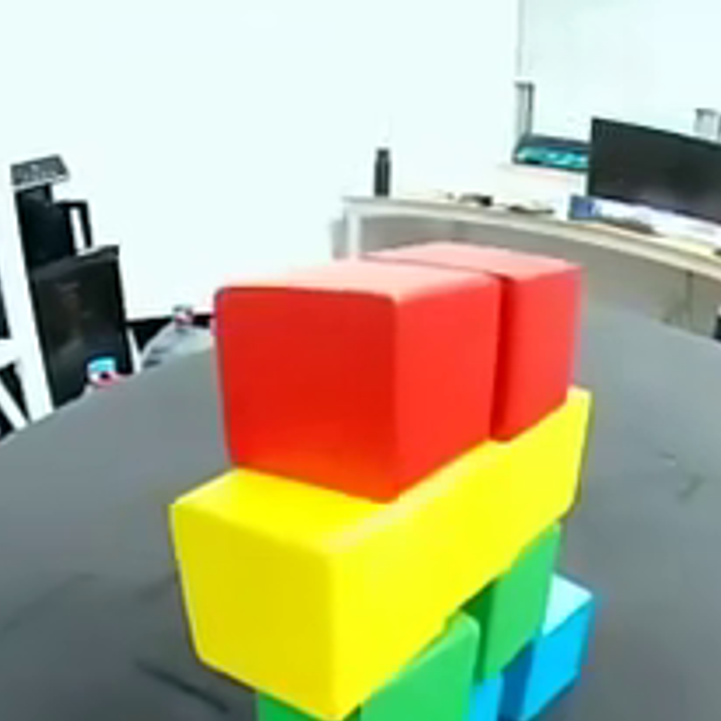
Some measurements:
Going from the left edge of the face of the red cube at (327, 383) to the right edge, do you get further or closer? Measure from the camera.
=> closer
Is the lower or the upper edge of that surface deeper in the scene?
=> the lower edge
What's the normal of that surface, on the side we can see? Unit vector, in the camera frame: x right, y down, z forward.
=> (-0.48, 0.14, -0.87)
